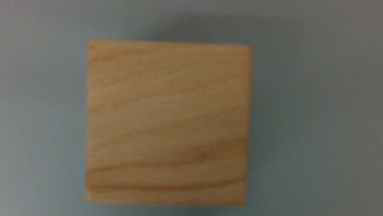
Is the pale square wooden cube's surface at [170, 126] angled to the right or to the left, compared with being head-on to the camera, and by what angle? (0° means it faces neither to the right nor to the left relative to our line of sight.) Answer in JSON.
{"direction": "right", "degrees": 2}
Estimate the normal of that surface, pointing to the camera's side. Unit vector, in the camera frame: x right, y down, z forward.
(0.09, -0.01, -1.00)
